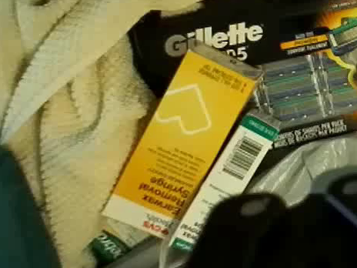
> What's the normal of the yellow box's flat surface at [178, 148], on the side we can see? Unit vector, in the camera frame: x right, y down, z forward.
x=-0.25, y=0.25, z=-0.94
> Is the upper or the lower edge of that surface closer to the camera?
the upper edge
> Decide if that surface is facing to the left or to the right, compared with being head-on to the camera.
left
